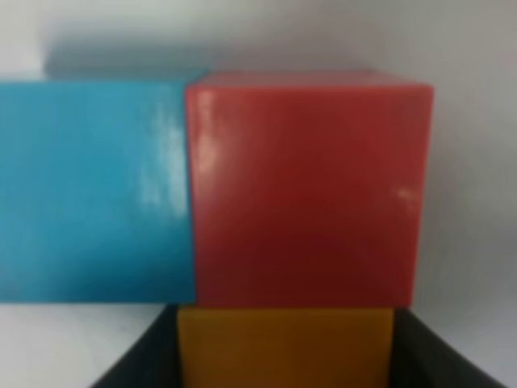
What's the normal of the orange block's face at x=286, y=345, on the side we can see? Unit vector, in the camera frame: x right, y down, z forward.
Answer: (-0.01, 0.28, -0.96)
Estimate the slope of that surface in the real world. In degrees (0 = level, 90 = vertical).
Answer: 1 degree
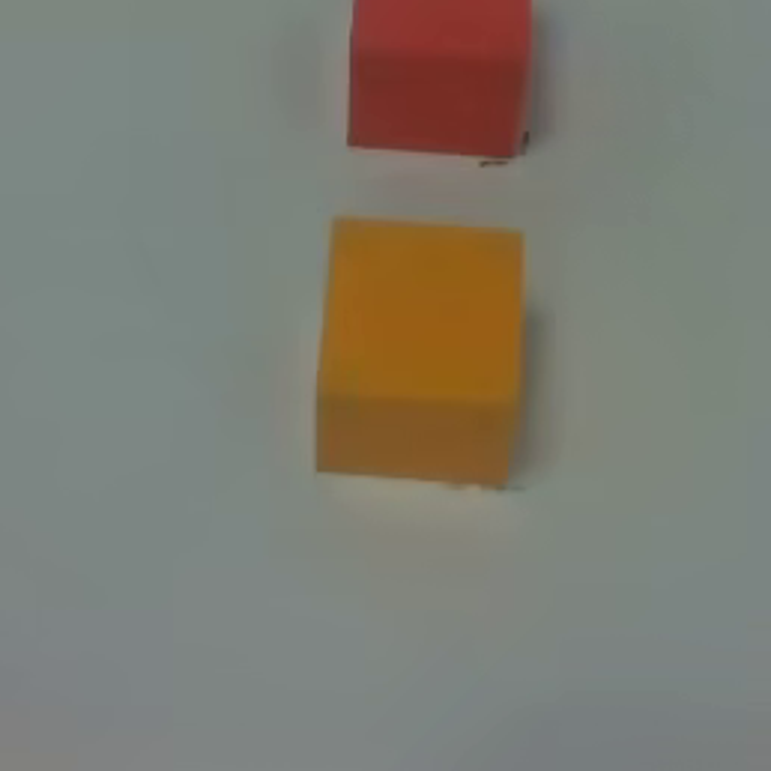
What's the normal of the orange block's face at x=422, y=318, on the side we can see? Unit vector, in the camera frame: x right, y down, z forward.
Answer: (0.05, -0.41, -0.91)
